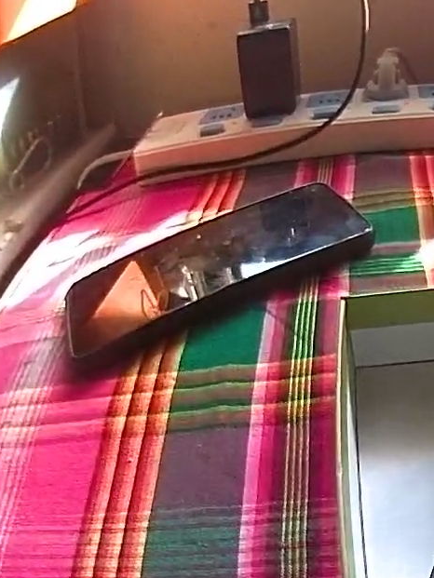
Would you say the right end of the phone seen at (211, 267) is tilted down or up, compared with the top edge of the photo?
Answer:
up
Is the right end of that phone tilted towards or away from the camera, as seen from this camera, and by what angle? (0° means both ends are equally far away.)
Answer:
5 degrees away
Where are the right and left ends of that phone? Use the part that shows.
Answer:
(367, 210) and (62, 338)
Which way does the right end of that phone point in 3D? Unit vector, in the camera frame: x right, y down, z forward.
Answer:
[0.93, -0.36, 0.07]
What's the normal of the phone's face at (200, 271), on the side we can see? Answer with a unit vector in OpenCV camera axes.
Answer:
[-0.26, -0.79, -0.55]
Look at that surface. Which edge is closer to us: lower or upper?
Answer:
lower
